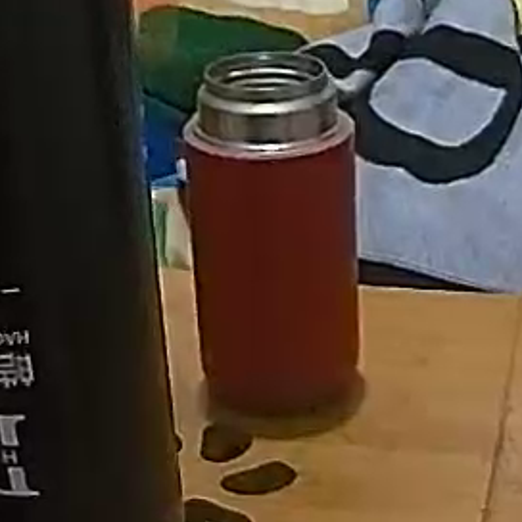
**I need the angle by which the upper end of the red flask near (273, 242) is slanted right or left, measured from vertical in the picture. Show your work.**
Ends: upper (261, 52); lower (286, 430)
Result: Left by 4 degrees

